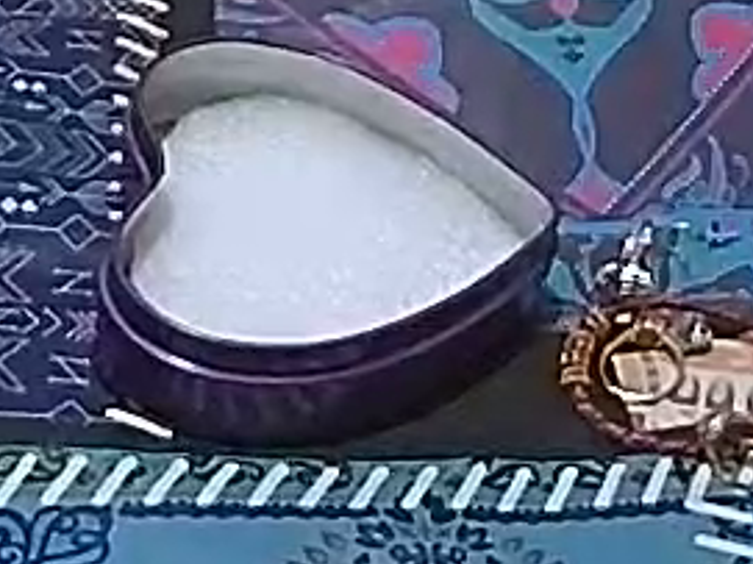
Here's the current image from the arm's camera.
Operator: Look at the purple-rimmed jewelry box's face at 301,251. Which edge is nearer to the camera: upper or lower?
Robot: the lower edge
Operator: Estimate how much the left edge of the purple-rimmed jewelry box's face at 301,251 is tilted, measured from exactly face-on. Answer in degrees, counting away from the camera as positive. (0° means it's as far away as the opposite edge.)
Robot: -7
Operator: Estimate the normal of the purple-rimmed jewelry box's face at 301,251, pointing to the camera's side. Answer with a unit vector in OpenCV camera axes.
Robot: [0.11, -0.67, -0.73]
